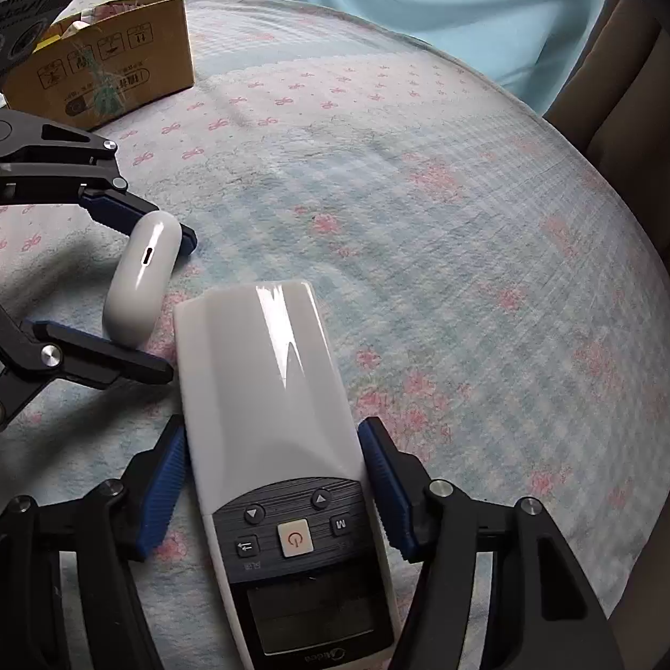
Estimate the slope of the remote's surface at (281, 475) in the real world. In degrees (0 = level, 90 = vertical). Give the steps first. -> Normal (right, down, forward): [0.15, -0.42, -0.89]
Up: [0.17, -0.41, -0.90]
Result: 1 deg.
